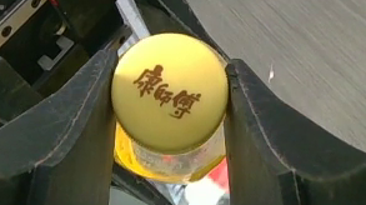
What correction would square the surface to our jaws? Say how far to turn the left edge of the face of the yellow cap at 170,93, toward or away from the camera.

Turn it 1 degree toward the camera.

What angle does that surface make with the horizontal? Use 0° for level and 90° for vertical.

48 degrees.

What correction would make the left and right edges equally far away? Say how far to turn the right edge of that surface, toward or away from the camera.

Turn it 2 degrees away from the camera.

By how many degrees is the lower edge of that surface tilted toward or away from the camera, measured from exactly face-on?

1 degree toward the camera.

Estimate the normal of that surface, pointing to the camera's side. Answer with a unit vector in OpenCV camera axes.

[-0.01, 0.00, -1.00]

